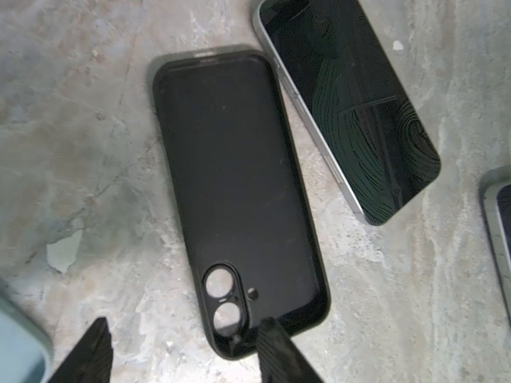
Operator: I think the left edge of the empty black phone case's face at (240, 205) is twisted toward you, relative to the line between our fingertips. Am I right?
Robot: yes
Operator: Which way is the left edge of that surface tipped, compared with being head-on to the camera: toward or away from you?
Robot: toward me
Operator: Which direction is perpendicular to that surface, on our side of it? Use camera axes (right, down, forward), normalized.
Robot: x=0.43, y=-0.03, z=-0.90
